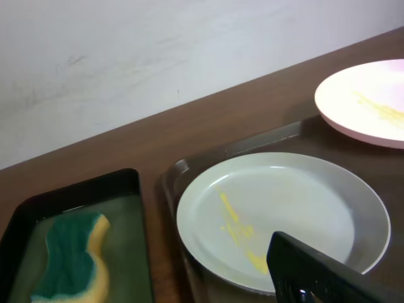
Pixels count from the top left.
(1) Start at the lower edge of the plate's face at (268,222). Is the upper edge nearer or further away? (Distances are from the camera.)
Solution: further away
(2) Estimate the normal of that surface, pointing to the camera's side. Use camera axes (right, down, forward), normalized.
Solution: x=-0.19, y=-0.82, z=-0.54
